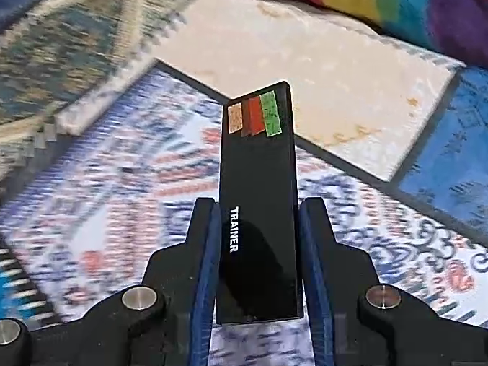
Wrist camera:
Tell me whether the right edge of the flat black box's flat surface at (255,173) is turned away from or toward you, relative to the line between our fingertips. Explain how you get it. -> Normal (right, down, forward): [-0.38, -0.43, -0.82]
Line between the fingertips: [1.00, 0.00, -0.01]
Result: Toward me.
